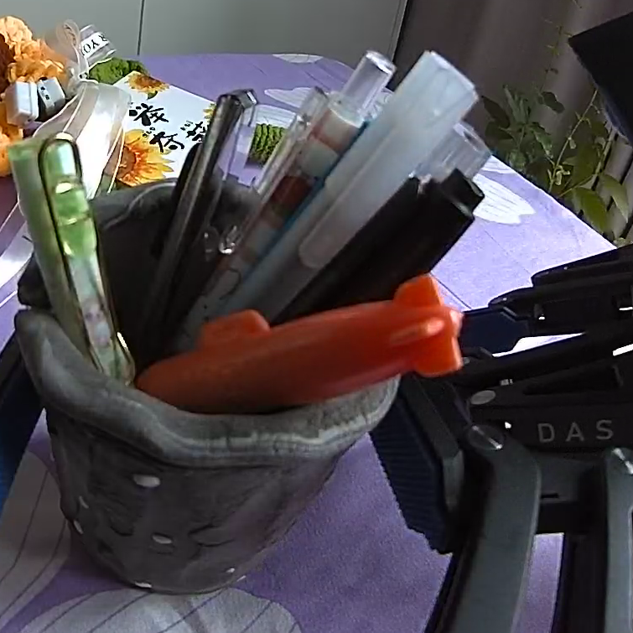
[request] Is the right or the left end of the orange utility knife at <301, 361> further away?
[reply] The left end
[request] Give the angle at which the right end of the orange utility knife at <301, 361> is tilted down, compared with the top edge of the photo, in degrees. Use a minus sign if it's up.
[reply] -13
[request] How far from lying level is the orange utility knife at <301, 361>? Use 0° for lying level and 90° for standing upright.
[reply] 40°
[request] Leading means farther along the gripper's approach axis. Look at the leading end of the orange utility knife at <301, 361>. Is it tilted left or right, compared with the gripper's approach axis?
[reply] Left
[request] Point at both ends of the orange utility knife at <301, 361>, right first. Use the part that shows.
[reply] <461, 318> and <138, 392>
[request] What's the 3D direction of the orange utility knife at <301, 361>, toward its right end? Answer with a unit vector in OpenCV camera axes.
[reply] (0.90, -0.24, -0.36)
